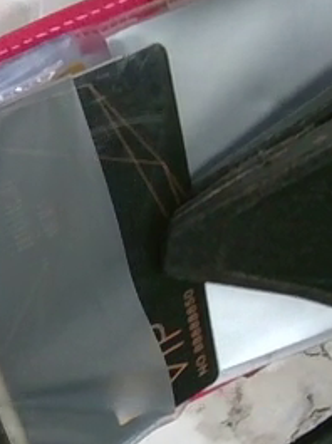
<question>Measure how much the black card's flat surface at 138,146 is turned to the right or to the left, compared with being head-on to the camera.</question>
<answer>to the right by 30°</answer>
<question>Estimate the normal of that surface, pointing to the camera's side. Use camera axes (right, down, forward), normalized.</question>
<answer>[0.53, 0.12, -0.84]</answer>
